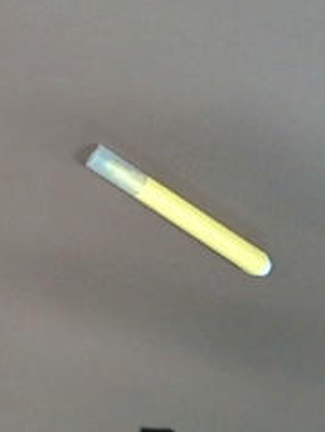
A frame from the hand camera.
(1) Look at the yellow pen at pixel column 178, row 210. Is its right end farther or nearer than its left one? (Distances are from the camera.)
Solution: Farther
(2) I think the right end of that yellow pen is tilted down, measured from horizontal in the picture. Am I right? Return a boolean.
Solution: True
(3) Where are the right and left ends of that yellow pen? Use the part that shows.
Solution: column 269, row 271 and column 92, row 153
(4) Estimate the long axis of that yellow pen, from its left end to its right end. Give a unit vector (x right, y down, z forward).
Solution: (0.77, 0.52, 0.35)
